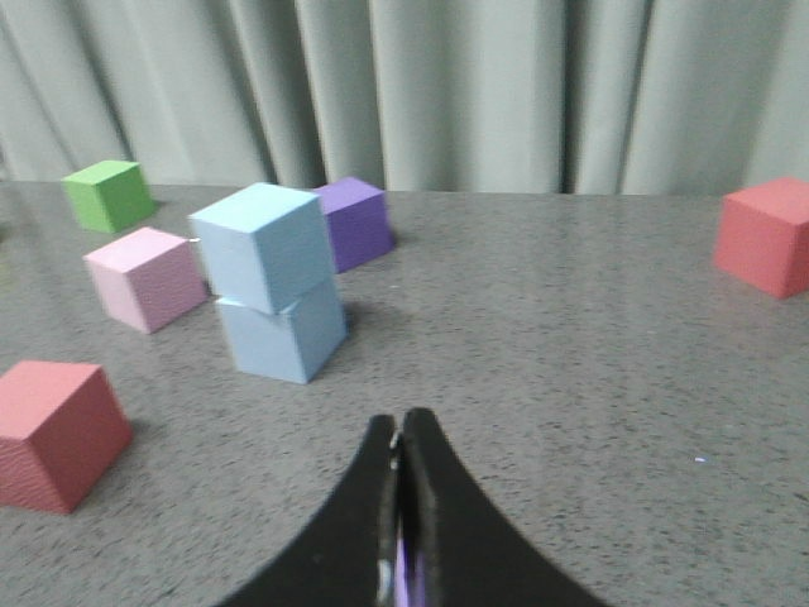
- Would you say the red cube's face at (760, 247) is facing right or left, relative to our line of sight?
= Left
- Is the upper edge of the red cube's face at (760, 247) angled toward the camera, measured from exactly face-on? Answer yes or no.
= Yes
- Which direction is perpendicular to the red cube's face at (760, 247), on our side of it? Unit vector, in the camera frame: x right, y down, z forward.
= x=-0.91, y=0.31, z=-0.27
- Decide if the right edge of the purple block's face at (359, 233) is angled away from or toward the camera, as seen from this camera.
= Away
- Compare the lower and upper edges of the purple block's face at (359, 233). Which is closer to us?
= Upper
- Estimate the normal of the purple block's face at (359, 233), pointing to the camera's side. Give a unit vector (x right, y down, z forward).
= x=0.57, y=0.38, z=-0.73
